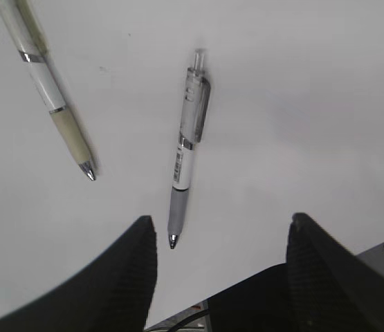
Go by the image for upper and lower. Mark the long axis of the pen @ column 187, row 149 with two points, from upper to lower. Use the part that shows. column 202, row 50 and column 172, row 248
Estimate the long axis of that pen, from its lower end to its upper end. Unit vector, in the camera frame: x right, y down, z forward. x=0.14, y=-0.89, z=-0.44
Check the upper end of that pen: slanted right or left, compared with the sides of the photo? right
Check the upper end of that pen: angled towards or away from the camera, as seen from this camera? towards
